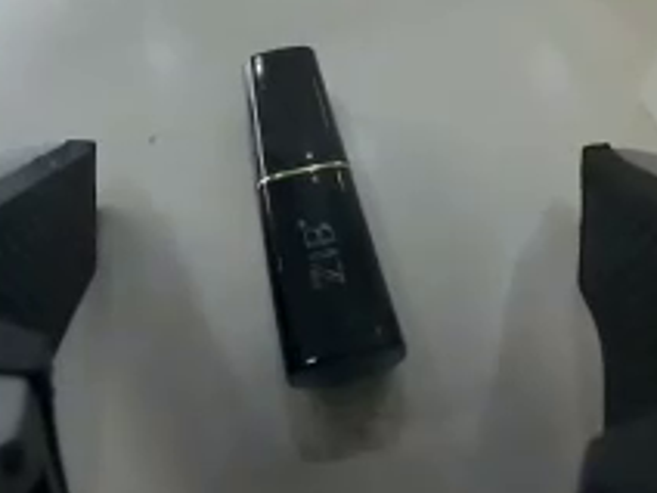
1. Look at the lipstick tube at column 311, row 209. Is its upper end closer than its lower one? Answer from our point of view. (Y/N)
N
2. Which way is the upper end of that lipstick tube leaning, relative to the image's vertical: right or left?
left
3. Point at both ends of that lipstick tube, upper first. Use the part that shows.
column 279, row 48 and column 352, row 384
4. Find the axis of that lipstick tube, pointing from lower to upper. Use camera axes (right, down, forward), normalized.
x=-0.21, y=-0.91, z=0.36
